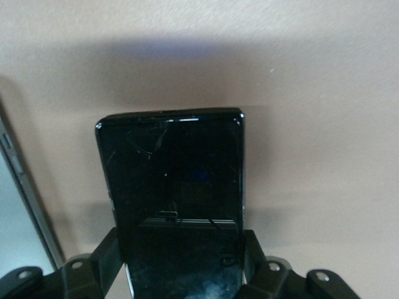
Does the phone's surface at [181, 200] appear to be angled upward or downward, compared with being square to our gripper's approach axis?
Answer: Down.
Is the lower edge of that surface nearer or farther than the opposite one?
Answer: Farther.
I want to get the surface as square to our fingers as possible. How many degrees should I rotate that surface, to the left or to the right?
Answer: Turn it 3° right.
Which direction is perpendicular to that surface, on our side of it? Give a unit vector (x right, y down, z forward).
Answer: (-0.05, 0.31, -0.95)
